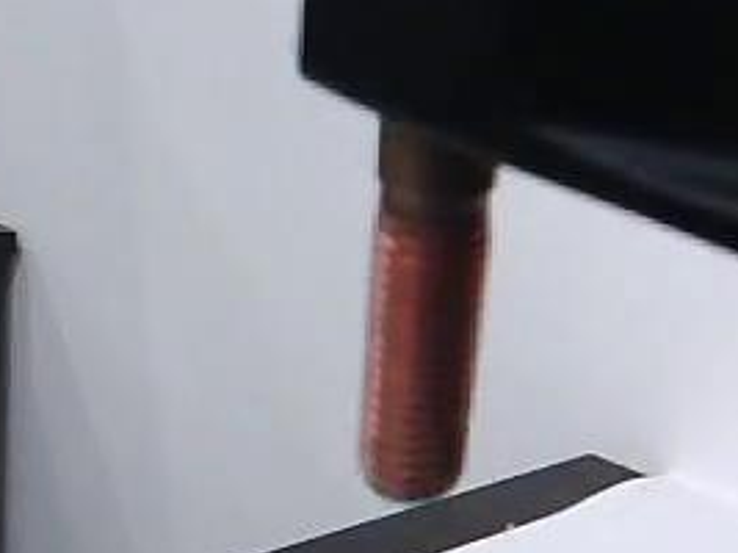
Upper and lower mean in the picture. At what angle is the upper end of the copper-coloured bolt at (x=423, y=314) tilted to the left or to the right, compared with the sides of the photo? Right by 4°
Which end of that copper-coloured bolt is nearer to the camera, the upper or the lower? Upper
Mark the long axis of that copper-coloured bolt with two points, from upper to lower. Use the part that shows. (x=437, y=123) and (x=408, y=502)
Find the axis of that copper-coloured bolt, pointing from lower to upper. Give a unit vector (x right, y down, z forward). x=0.05, y=-0.89, z=-0.45
